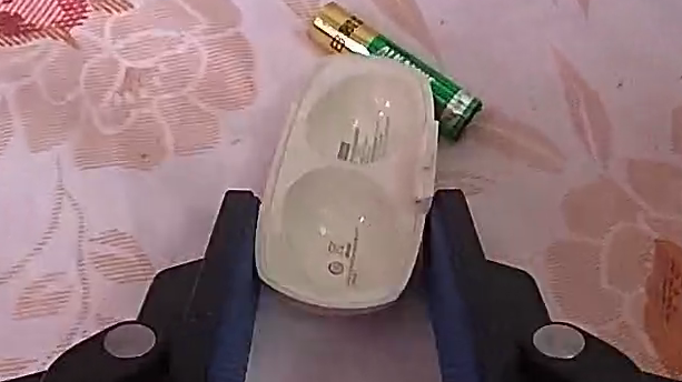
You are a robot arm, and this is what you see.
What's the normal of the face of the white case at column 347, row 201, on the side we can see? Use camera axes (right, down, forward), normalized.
x=0.04, y=-0.54, z=-0.84
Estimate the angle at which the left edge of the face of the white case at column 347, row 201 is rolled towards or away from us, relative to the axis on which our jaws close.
1 degree towards.
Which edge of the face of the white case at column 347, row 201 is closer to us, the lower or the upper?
Lower.
